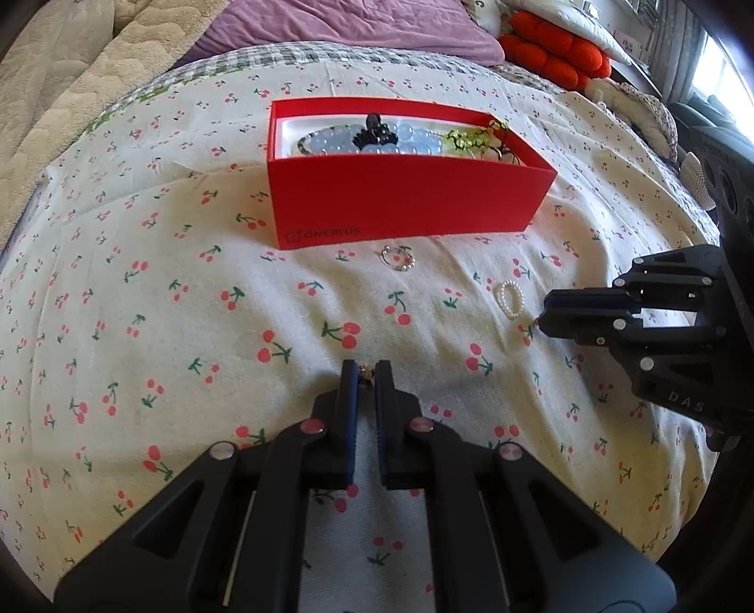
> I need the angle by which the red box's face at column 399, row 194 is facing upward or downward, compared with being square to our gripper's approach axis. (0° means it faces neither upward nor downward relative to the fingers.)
41 degrees down.
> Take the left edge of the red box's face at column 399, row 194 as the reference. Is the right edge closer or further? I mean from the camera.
Further.
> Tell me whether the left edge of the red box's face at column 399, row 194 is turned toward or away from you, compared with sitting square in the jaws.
Toward.
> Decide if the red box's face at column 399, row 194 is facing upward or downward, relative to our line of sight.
Down.
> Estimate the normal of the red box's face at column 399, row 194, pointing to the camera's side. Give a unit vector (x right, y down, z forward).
x=0.25, y=0.83, z=-0.51
